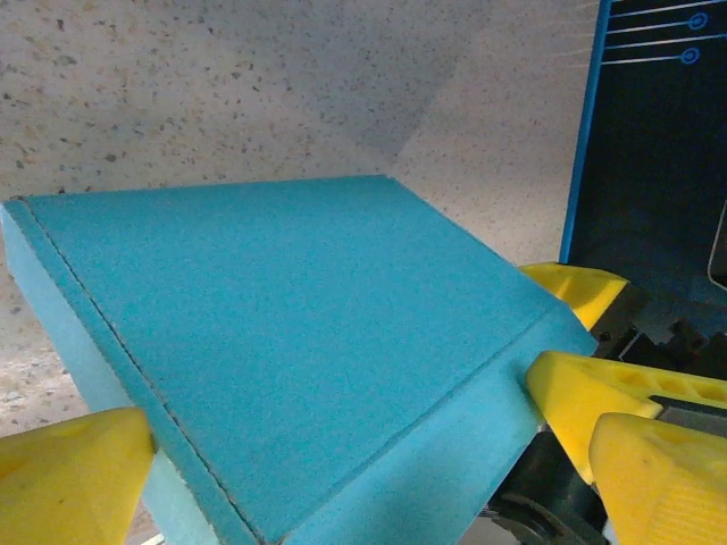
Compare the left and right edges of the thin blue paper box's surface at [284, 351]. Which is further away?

the right edge

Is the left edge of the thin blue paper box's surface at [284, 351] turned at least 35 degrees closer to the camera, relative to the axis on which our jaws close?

no

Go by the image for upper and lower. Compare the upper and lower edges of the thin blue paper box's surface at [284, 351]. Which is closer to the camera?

the lower edge

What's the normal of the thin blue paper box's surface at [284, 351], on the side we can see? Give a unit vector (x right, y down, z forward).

[0.31, -0.81, -0.49]

